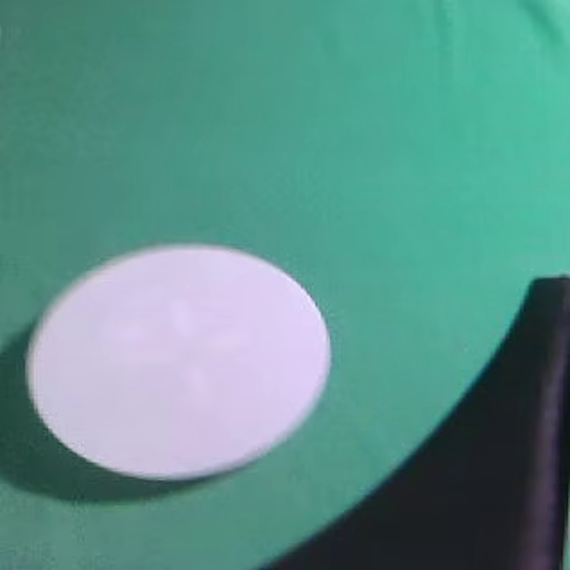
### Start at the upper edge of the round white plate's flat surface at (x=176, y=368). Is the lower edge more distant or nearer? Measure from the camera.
Nearer.

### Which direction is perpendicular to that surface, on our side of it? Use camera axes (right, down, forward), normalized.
[0.08, -0.65, -0.76]

